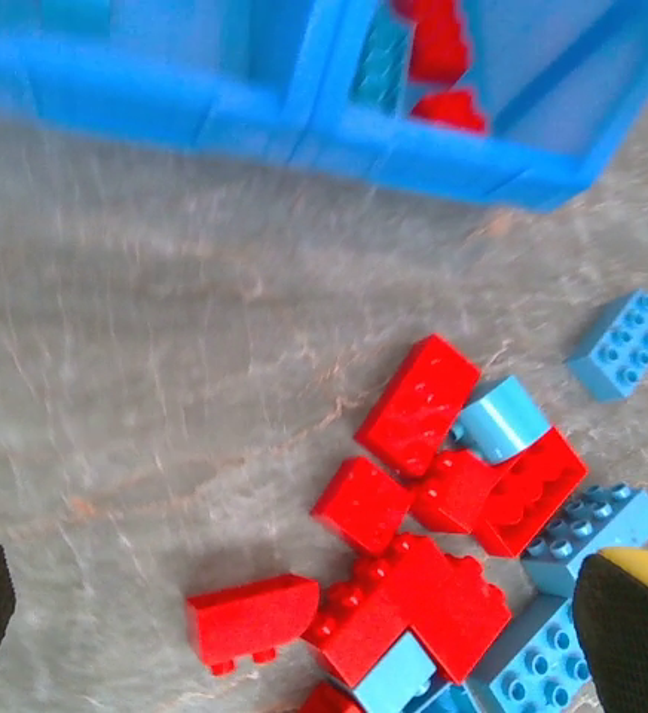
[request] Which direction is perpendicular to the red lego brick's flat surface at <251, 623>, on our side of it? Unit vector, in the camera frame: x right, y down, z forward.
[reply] (0.35, -0.25, -0.90)
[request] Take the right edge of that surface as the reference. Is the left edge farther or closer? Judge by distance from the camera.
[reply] Closer
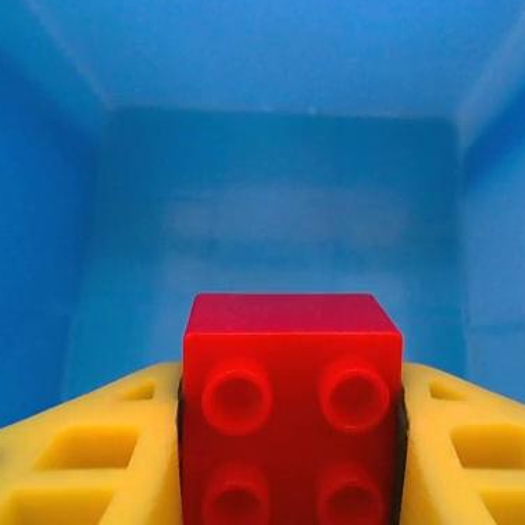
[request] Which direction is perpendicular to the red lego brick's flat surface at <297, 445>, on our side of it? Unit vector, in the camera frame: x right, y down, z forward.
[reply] (0.02, 0.19, -0.98)
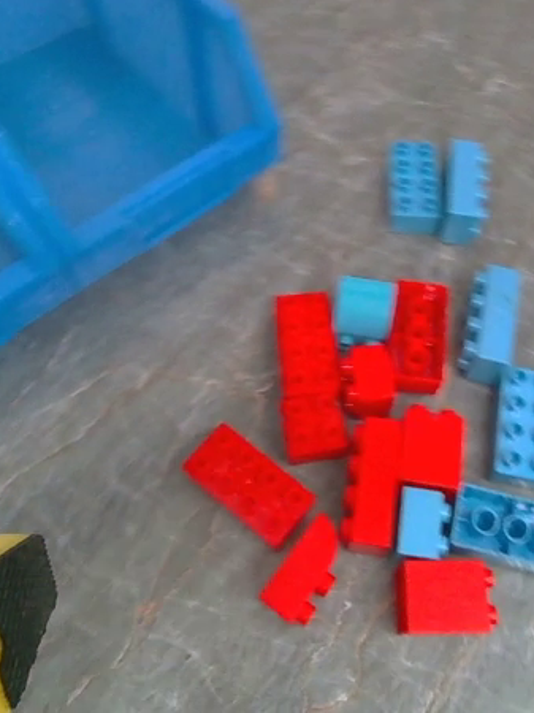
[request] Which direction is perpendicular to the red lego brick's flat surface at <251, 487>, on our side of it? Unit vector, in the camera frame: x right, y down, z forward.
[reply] (-0.03, -0.43, -0.90)
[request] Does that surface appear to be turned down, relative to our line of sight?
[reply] No
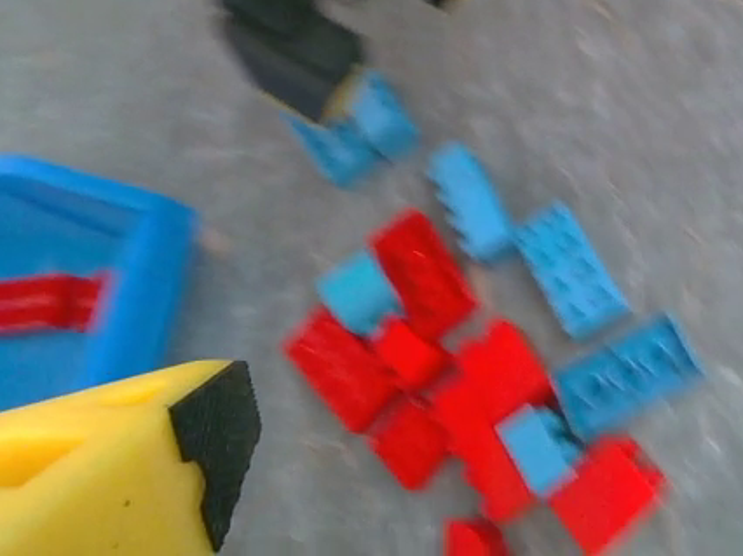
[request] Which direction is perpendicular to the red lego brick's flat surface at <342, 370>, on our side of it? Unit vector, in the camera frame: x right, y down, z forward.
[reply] (-0.47, -0.23, -0.85)
